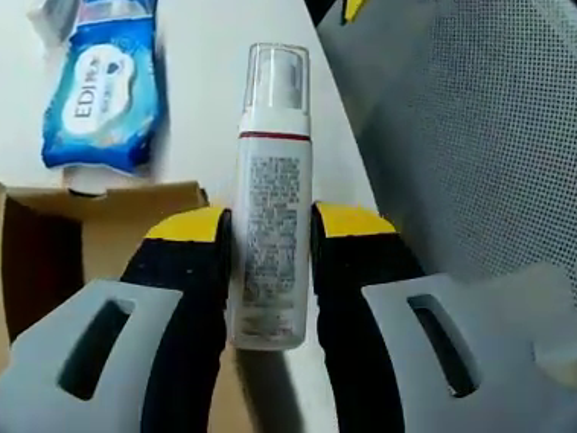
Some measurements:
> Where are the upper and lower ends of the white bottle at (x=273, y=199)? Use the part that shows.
(x=281, y=45) and (x=265, y=350)
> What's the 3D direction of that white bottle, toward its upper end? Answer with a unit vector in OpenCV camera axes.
(0.03, -0.99, 0.11)
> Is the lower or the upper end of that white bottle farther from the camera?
upper
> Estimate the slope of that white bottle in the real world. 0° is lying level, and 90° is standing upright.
5 degrees
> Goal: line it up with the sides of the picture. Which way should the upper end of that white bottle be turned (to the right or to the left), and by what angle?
turn it left by 3 degrees
